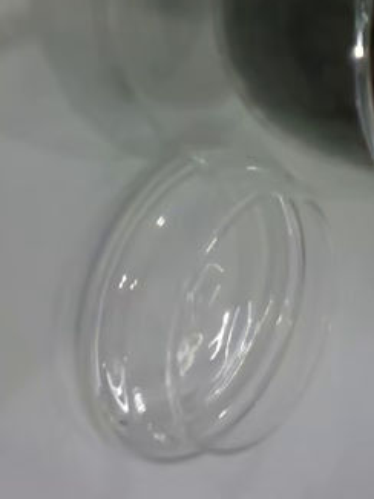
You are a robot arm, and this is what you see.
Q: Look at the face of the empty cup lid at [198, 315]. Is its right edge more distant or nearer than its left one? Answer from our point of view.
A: more distant
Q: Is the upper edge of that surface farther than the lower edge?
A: no
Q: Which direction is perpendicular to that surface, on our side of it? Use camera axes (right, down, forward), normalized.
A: x=0.75, y=0.23, z=-0.63
